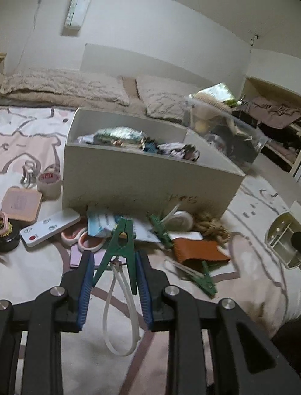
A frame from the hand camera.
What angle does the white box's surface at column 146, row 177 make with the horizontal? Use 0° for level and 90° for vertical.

88 degrees.

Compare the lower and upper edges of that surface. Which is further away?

The lower edge.

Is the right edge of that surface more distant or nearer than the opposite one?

More distant.

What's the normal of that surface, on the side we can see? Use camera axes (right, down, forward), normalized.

x=0.26, y=0.59, z=-0.76

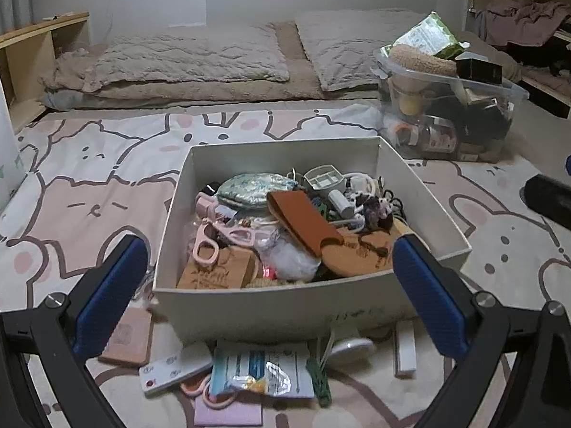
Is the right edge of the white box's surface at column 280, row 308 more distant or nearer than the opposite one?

More distant.

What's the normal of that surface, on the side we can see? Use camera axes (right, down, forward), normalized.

x=0.13, y=0.64, z=-0.76

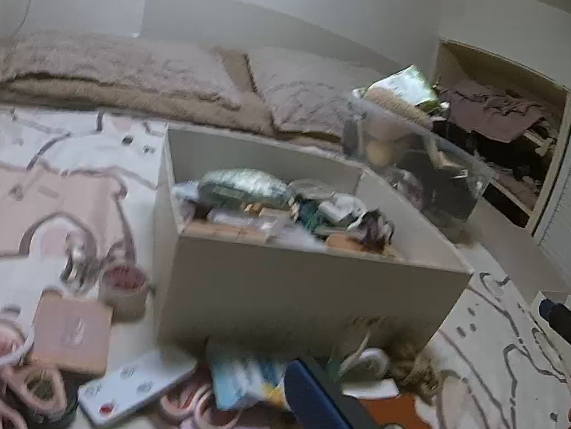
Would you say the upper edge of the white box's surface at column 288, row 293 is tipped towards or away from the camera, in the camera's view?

Towards.

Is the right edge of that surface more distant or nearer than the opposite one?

More distant.

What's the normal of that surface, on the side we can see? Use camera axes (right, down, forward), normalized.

x=0.32, y=0.47, z=-0.83

